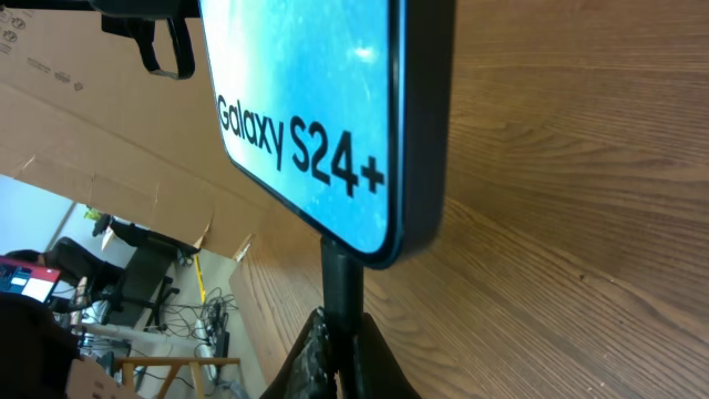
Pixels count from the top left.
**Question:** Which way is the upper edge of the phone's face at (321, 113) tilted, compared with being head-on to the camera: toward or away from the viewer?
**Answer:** toward the viewer

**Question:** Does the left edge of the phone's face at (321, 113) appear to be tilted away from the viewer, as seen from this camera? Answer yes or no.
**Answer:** yes

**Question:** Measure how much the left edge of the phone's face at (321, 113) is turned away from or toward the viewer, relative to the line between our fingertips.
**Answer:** 55° away from the viewer

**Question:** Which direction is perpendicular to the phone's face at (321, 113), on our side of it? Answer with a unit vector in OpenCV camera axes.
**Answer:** (-0.82, 0.22, -0.53)

